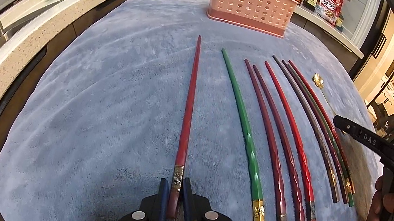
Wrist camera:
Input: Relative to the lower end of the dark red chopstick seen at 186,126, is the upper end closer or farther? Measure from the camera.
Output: farther
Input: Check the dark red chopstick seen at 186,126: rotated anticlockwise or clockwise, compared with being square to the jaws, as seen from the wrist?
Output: clockwise
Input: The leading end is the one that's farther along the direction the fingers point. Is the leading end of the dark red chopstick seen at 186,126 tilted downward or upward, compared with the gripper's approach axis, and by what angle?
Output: 47 degrees upward
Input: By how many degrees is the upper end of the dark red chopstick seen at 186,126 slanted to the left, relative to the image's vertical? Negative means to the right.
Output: -9
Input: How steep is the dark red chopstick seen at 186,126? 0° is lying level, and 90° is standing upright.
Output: 0 degrees
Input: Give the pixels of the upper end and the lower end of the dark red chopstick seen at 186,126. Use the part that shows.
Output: 199,35 and 170,218
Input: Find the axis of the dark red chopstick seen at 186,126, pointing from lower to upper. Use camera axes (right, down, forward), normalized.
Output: [0.10, -0.78, 0.62]
